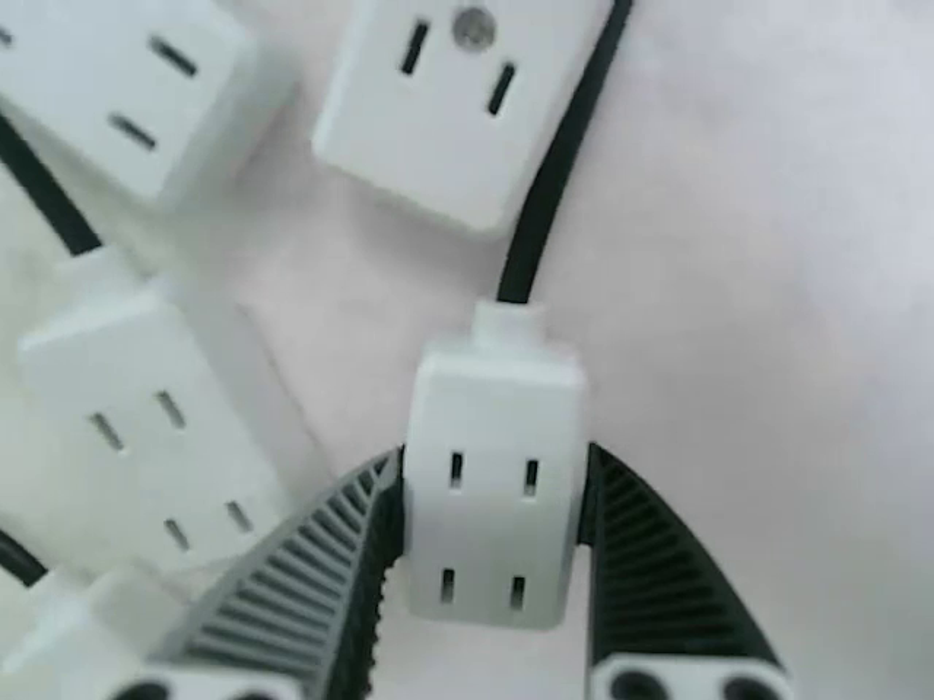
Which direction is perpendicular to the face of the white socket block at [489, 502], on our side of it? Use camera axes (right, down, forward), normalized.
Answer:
x=-0.12, y=0.26, z=-0.96
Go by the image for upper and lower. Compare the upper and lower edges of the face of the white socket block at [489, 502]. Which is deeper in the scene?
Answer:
the lower edge
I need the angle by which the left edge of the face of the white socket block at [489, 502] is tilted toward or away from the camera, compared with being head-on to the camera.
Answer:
away from the camera by 5°
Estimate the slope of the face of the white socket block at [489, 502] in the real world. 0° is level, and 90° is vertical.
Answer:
5°
